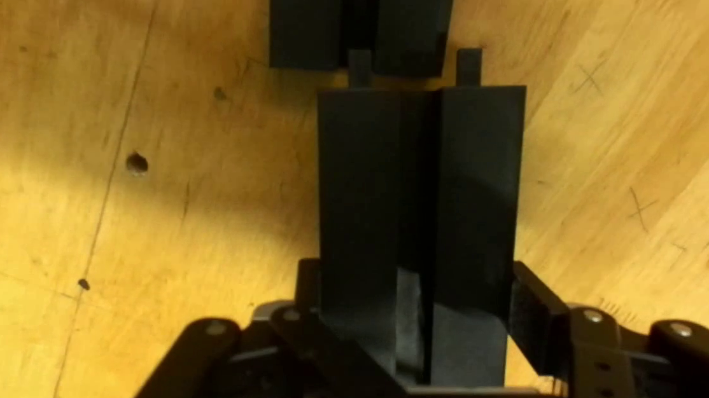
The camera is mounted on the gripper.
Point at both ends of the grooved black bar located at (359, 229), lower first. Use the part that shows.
(361, 371) and (358, 89)
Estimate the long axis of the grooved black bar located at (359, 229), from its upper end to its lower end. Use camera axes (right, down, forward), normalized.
(0.01, 0.99, 0.17)
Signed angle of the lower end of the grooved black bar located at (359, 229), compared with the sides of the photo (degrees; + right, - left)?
1
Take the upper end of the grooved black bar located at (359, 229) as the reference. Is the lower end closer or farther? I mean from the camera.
farther
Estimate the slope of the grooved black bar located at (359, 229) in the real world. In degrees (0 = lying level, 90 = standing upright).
12 degrees
